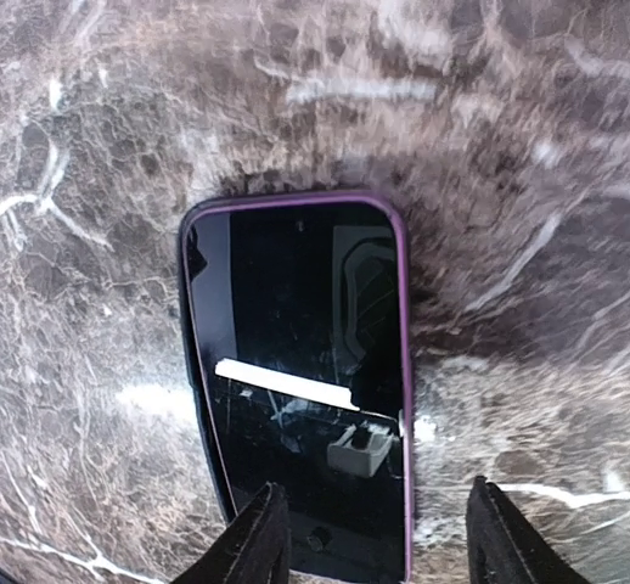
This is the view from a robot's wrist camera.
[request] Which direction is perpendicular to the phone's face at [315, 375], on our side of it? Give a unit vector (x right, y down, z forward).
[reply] (-0.26, 0.21, -0.94)
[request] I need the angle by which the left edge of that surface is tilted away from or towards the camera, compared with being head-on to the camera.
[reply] 16° away
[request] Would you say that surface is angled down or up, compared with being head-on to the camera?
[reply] down
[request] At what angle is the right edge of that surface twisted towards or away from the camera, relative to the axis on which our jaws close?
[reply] 6° towards
